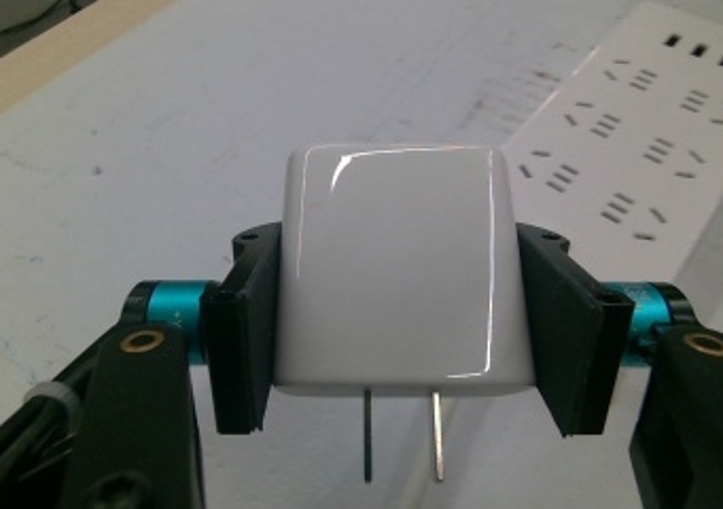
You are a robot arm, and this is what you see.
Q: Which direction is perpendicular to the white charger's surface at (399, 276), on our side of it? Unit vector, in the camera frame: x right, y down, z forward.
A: x=-0.08, y=-0.25, z=-0.97
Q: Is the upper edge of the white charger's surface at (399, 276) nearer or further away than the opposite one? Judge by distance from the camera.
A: Further away.
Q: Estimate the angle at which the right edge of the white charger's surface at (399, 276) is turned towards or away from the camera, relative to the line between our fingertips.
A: 5° towards.
